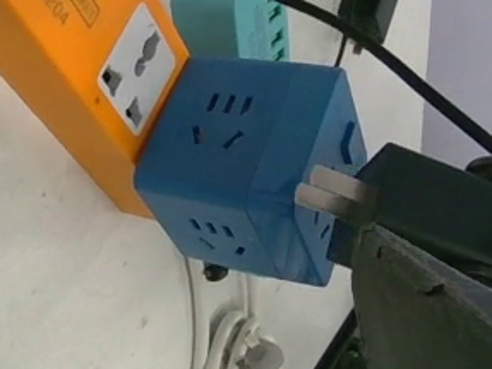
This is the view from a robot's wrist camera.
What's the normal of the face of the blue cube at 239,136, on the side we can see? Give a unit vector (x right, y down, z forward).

[-0.27, -0.45, -0.85]

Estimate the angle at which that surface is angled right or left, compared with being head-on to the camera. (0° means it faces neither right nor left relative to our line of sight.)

Left by 19°.

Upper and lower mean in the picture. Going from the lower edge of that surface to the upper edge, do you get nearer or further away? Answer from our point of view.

Further away.

